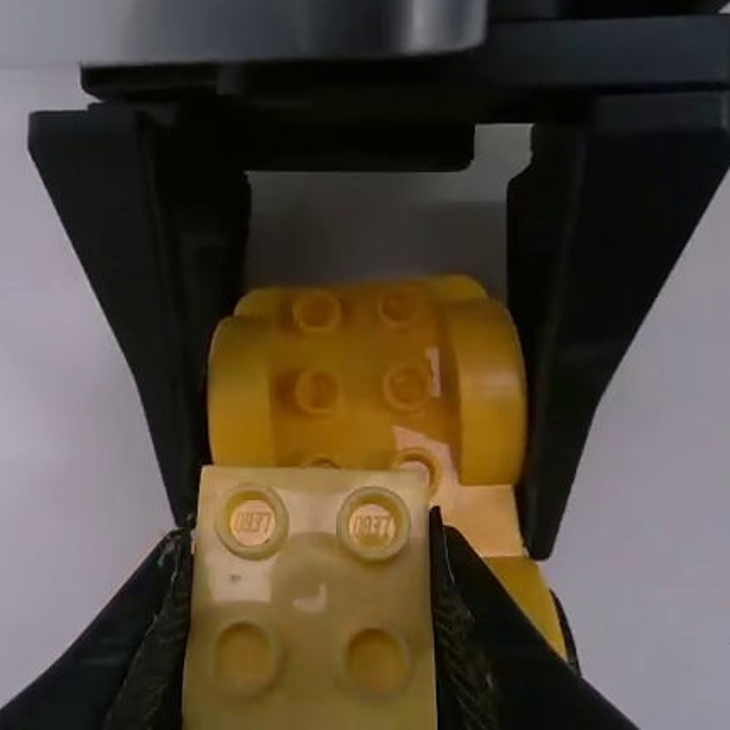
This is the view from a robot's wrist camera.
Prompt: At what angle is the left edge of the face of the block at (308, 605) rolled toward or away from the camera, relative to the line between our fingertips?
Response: Away from the camera by 6 degrees.

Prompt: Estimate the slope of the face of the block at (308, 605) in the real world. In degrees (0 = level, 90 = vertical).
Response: 4 degrees.

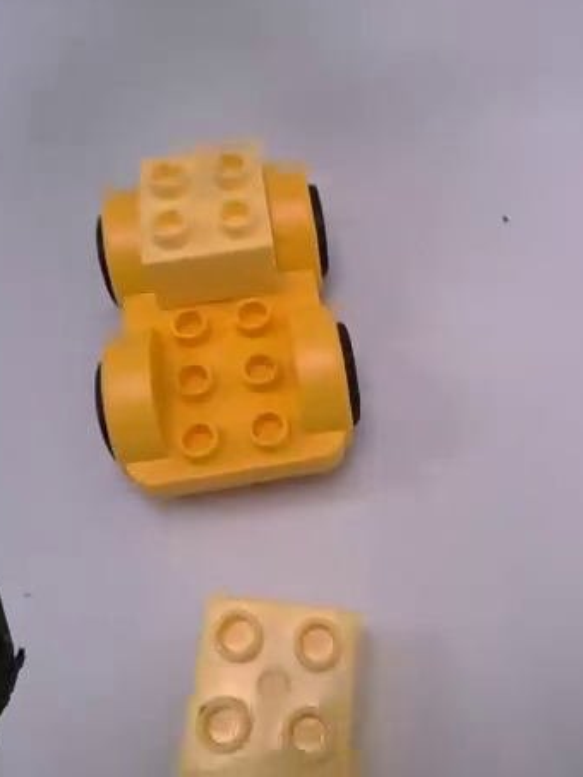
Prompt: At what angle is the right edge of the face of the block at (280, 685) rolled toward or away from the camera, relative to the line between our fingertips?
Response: Away from the camera by 3 degrees.

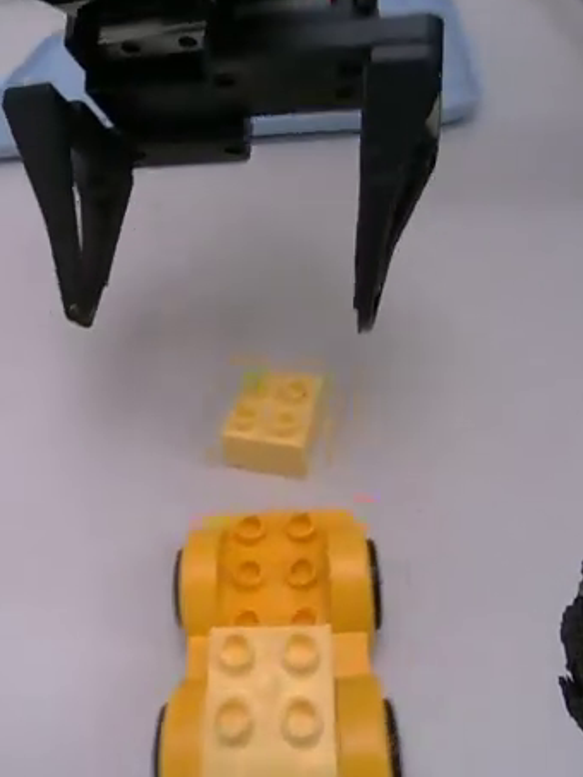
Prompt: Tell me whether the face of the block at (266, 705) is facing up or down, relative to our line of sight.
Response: Up.

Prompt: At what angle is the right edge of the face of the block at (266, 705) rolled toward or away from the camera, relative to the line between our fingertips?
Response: Toward the camera by 7 degrees.

